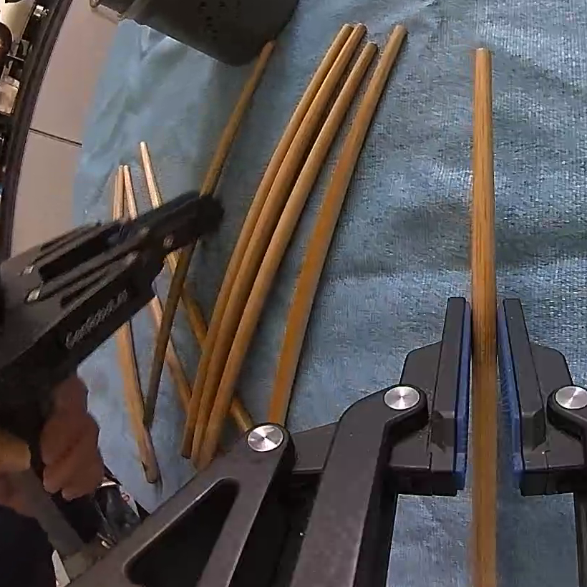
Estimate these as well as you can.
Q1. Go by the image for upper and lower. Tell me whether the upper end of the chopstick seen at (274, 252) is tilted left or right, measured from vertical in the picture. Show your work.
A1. Ends: upper (375, 45); lower (204, 469)
Result: Right.

